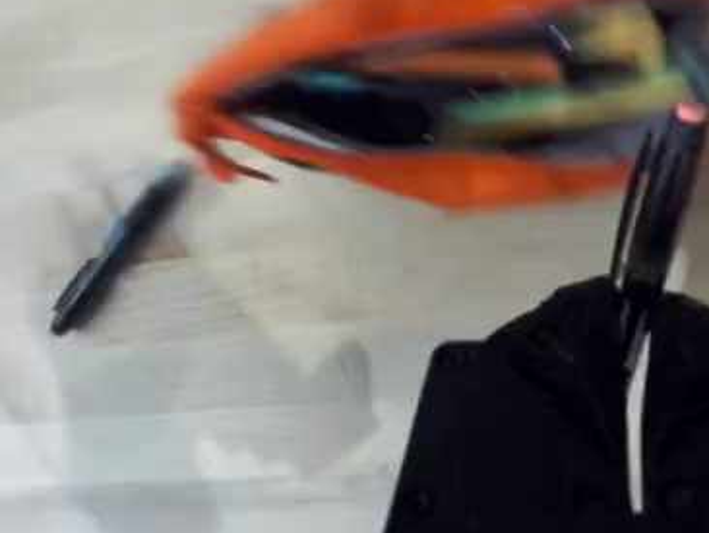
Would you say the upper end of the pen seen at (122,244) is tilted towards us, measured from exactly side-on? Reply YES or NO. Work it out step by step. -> Ends: upper (184,163); lower (54,334)
Axis, lower to upper (right, down, forward): x=0.55, y=-0.65, z=-0.52
Result: YES
